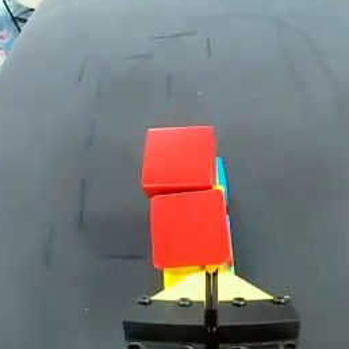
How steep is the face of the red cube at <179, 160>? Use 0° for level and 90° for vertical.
2°
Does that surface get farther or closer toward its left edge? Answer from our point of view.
farther
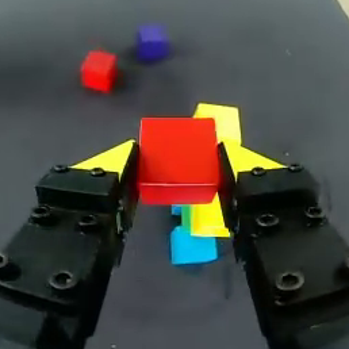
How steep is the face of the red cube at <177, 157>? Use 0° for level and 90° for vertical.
7°
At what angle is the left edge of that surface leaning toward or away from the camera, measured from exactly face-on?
toward by 2°
